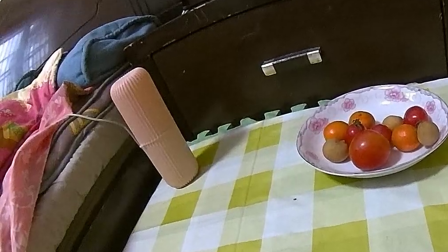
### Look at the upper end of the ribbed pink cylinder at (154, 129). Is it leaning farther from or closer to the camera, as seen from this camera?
Closer

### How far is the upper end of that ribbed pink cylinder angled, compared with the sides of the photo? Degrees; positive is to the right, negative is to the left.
-31

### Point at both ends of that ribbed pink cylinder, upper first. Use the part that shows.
(123, 75) and (188, 183)

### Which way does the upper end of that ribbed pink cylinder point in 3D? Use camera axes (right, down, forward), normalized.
[-0.41, -0.81, -0.42]

